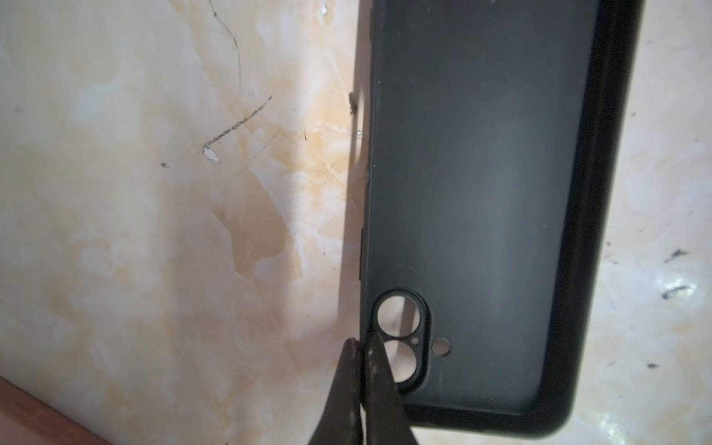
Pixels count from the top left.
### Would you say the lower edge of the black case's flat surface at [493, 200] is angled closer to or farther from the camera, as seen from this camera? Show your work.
Normal (right, down, forward): (-0.07, 0.24, -0.97)
Result: Farther.

